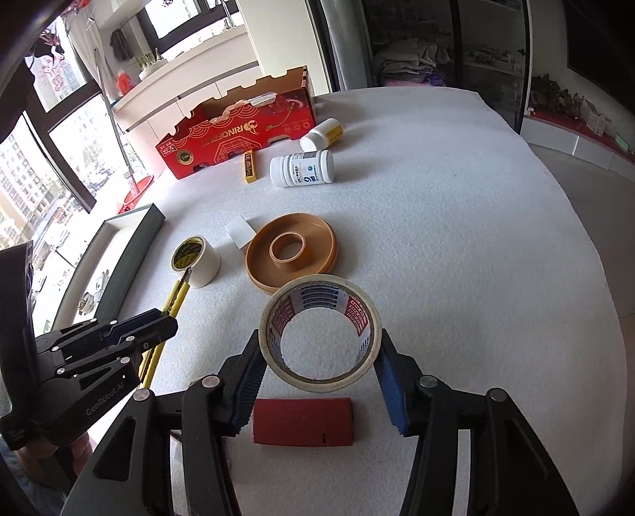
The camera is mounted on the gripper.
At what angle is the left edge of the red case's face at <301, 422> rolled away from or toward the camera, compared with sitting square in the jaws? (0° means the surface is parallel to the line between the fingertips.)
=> away from the camera by 13°
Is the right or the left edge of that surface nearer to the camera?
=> the right edge
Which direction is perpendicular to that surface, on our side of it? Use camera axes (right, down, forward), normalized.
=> (-0.23, -0.57, -0.79)
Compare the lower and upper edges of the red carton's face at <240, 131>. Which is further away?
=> the lower edge
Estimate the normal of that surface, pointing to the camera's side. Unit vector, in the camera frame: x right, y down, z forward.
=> (0.04, 0.81, -0.58)
